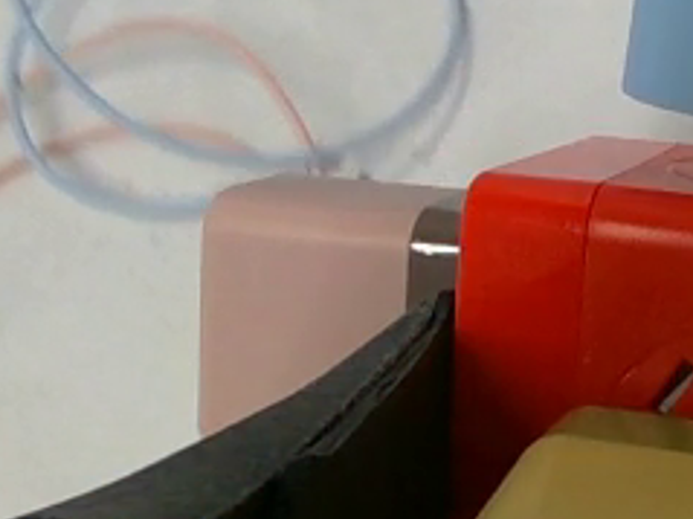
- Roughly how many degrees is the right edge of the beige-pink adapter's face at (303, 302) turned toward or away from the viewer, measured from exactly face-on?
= Toward by 29°
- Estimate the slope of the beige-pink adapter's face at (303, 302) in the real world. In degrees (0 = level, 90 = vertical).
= 32°
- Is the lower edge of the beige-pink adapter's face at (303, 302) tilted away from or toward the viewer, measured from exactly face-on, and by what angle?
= Away by 12°
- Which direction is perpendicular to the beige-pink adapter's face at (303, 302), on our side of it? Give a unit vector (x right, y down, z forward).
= (-0.45, 0.15, -0.88)
